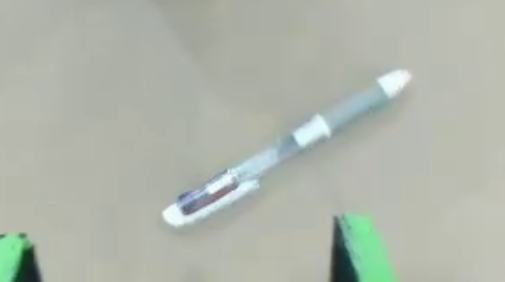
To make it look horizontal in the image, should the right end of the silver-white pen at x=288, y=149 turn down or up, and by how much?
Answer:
turn it 32 degrees down
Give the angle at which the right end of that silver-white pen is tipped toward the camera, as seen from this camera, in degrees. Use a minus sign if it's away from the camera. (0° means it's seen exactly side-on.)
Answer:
-5
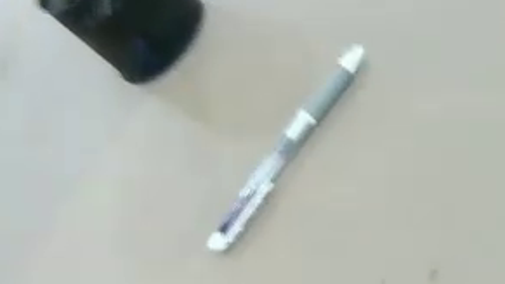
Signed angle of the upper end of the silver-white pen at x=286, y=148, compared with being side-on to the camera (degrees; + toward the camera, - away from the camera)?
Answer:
-3
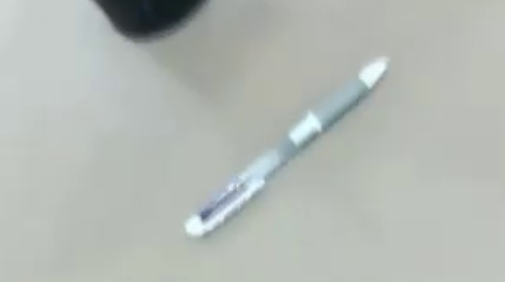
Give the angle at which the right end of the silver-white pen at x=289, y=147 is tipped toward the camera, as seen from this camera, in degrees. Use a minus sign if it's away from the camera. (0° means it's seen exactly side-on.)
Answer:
-5
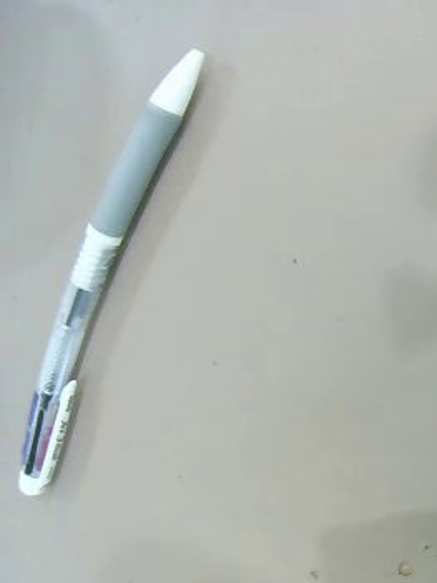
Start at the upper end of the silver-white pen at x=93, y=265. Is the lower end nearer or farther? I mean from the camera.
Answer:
farther
